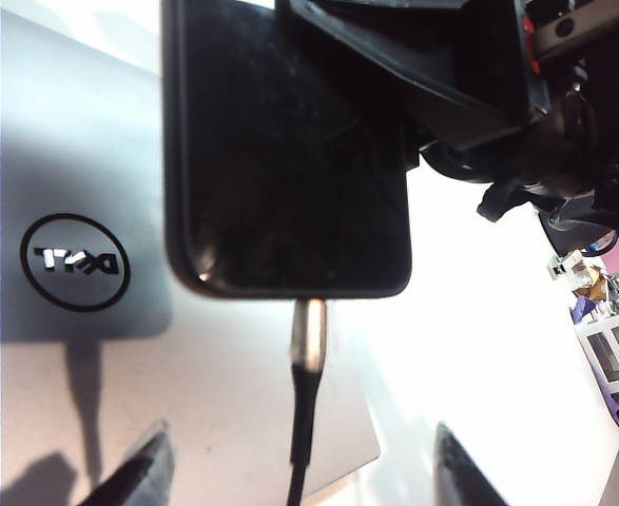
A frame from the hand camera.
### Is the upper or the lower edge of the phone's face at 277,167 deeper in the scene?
Upper.

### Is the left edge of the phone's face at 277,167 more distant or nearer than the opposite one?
Nearer.

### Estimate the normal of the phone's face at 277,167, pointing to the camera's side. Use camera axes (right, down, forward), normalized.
[0.60, -0.17, -0.78]

